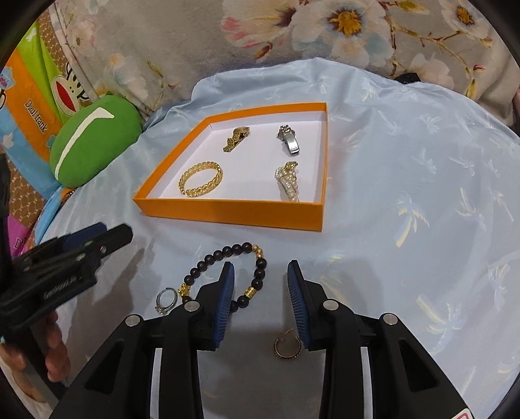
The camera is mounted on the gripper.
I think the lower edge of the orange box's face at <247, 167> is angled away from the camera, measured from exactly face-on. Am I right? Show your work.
Normal (right, down, forward): [-0.24, -0.64, -0.73]
Result: no

